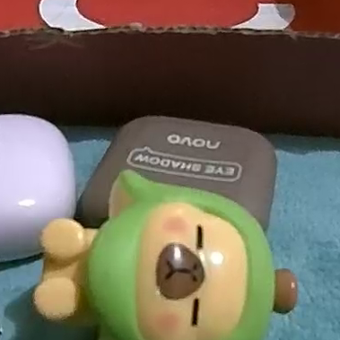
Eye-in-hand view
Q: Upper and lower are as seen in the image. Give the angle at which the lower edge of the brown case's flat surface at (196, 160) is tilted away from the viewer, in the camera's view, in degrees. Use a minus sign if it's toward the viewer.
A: -54
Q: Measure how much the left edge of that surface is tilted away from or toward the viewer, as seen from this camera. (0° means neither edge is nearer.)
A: 5° toward
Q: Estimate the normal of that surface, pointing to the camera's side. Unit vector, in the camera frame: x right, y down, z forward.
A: x=0.02, y=-0.80, z=-0.61
